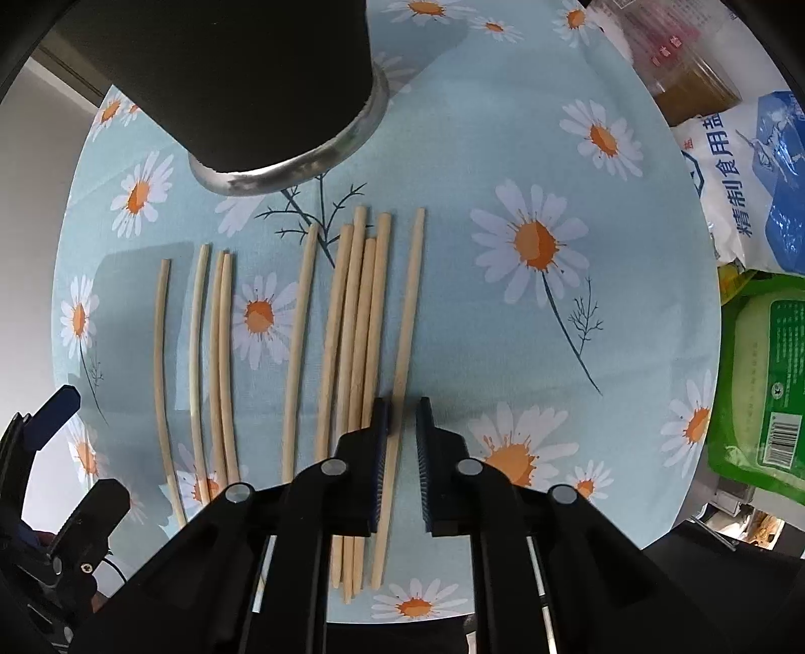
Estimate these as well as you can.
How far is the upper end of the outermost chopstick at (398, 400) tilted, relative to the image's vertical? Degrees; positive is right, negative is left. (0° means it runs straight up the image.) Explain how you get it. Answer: Ends: upper (420, 208); lower (375, 589)
Result: 7
